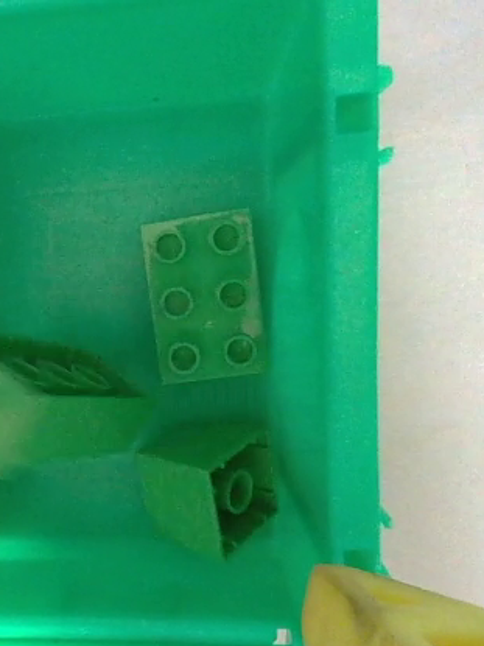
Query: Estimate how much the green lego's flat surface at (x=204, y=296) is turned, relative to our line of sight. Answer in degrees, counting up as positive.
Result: -2
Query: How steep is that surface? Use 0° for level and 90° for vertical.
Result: 3°
